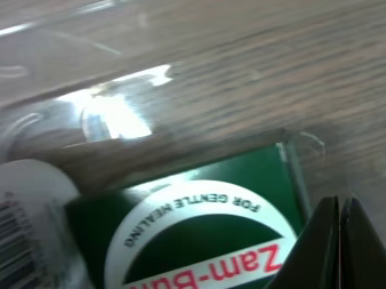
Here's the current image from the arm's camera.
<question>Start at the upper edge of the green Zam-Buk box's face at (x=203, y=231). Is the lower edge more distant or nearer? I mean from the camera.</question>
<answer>more distant</answer>
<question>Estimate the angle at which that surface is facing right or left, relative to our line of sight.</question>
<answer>left by 19°</answer>
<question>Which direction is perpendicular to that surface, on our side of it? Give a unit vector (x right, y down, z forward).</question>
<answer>[-0.35, 0.13, -0.93]</answer>
